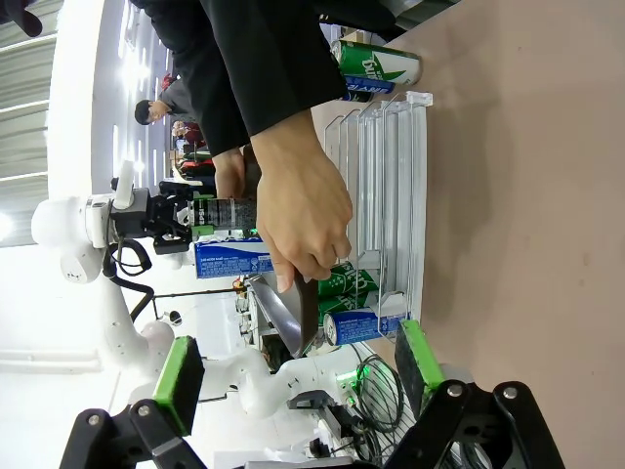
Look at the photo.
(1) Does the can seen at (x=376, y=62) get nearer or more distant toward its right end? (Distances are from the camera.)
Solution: More distant
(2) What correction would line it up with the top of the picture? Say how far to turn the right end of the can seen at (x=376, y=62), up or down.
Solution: Turn it up by 10°
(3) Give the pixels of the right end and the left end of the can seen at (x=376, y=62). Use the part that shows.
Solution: (x=421, y=71) and (x=330, y=56)
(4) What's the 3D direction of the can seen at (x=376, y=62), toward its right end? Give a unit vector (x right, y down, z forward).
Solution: (0.96, -0.03, 0.28)
